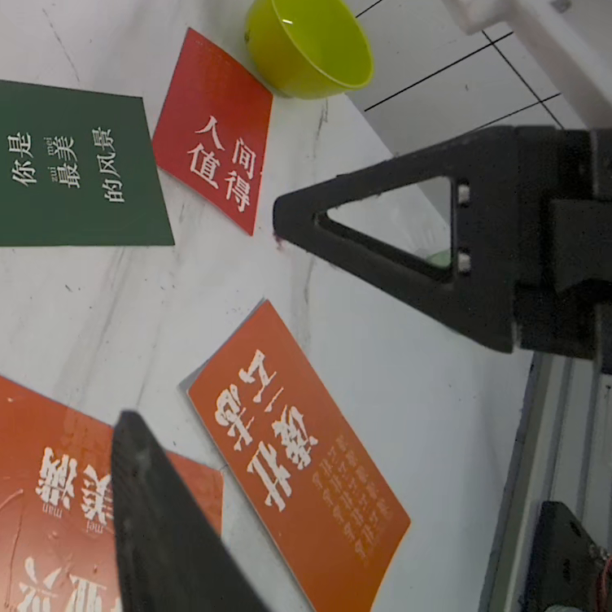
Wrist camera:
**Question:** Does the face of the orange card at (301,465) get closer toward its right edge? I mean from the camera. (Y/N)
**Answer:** N

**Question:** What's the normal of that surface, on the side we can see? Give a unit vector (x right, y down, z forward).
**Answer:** (0.77, -0.26, -0.58)

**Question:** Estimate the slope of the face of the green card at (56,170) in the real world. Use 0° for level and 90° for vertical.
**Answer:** 0°

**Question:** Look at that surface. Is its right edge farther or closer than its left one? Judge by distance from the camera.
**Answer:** farther

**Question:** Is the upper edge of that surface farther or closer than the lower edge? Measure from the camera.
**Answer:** farther

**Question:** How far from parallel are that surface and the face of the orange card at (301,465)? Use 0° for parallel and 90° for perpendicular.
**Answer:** 0°

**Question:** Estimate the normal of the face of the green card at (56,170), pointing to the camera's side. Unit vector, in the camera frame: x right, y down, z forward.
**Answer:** (0.77, -0.26, -0.58)

